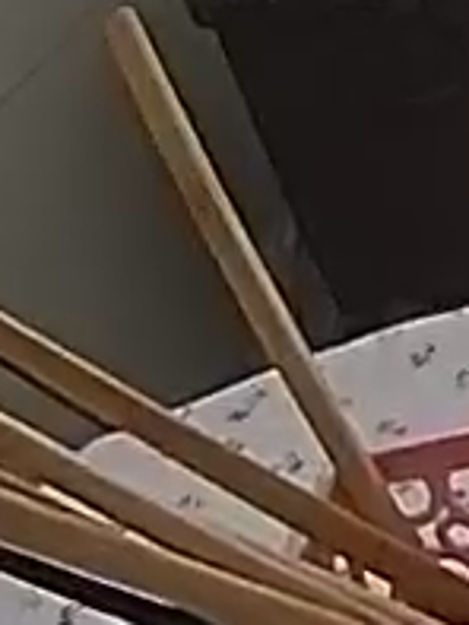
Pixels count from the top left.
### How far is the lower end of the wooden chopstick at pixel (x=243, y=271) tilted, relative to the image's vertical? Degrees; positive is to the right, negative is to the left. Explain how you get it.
Ends: lower (x=390, y=528); upper (x=112, y=8)
Result: 28

